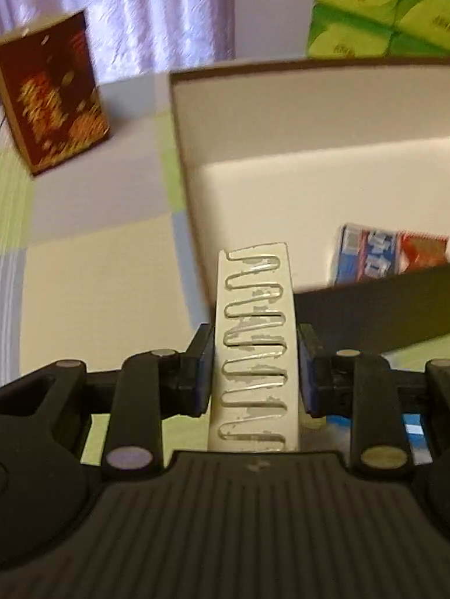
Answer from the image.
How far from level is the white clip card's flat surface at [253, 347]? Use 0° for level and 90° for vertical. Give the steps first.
Normal (right, down, forward): (-0.12, -0.60, -0.79)
Up: (-0.02, -0.52, -0.85)
Result: 8°
